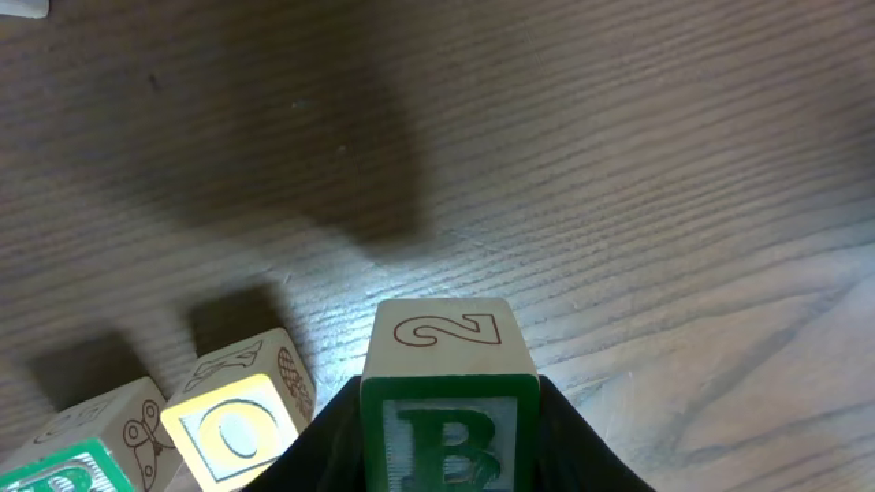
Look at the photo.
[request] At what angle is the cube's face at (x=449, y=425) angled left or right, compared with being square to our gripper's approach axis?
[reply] right by 3°
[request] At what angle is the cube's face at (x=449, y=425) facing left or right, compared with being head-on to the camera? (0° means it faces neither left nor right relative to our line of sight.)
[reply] right by 4°
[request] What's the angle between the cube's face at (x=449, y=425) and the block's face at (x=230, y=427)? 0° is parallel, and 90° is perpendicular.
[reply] 6°
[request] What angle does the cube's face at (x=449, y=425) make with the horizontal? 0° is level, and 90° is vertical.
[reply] 8°
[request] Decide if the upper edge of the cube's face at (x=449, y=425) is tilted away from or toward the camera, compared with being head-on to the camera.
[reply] toward
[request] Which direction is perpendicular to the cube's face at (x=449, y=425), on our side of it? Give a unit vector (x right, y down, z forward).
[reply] x=0.04, y=0.24, z=-0.97
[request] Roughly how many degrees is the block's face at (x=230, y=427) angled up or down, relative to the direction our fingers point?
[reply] up by 13°
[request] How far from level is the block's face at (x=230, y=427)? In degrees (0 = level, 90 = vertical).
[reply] 2°
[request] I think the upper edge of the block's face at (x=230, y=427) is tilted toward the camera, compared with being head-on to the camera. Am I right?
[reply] yes
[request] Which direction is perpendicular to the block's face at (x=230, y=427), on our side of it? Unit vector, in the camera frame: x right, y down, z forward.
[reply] x=0.13, y=0.22, z=-0.97
